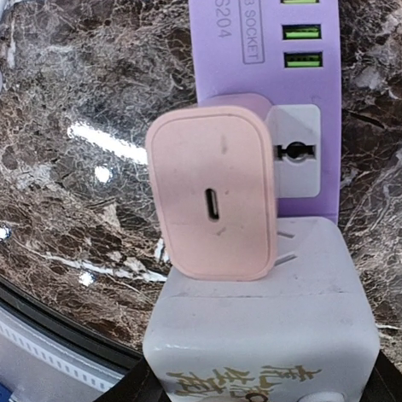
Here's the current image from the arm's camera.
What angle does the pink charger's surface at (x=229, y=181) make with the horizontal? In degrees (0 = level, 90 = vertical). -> 1°.
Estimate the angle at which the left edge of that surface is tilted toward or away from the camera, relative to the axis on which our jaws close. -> Away from the camera by 3°.
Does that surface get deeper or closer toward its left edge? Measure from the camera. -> Deeper.
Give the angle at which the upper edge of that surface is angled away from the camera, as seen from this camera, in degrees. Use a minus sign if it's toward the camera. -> -21
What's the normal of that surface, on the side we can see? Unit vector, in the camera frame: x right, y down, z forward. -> x=-0.25, y=0.41, z=-0.88
